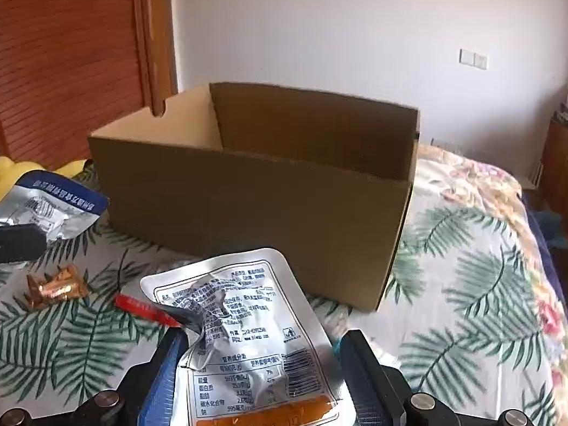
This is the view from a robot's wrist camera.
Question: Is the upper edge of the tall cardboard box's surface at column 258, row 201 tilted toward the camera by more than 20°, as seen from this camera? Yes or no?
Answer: yes

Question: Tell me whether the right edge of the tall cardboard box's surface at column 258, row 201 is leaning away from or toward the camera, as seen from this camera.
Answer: toward

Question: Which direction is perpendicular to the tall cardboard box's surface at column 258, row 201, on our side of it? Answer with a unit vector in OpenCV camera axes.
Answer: [-0.37, 0.53, -0.76]

